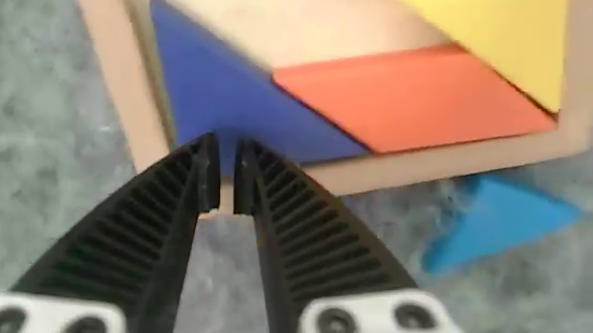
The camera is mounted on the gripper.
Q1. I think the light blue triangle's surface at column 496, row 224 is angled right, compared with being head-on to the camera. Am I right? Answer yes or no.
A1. Yes

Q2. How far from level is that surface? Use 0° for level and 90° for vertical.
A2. 6°

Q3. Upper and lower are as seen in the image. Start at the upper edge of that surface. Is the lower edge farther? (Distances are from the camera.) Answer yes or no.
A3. Yes

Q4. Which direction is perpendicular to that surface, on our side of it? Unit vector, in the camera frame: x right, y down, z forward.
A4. (0.08, 0.50, -0.86)

